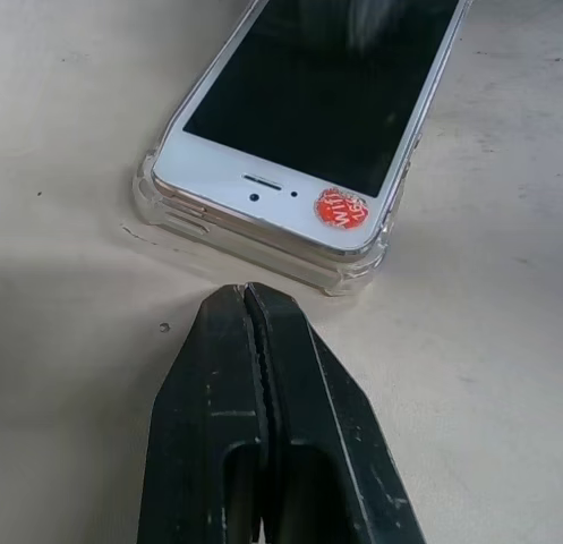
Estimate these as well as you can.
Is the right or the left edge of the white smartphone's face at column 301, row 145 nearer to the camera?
Left.
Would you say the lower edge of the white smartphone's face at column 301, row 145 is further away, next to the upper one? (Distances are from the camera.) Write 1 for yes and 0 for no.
0
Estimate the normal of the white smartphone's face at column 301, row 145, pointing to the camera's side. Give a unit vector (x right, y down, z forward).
(0.15, -0.43, -0.89)
